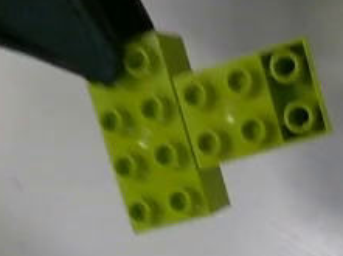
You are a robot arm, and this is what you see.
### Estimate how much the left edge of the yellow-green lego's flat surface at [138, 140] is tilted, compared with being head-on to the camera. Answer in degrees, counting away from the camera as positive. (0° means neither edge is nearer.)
30

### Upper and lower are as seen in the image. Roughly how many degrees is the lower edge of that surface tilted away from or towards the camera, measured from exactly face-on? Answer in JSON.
{"direction": "away", "degrees": 6}

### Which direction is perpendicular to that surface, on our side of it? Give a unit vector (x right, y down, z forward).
(-0.45, 0.07, -0.89)

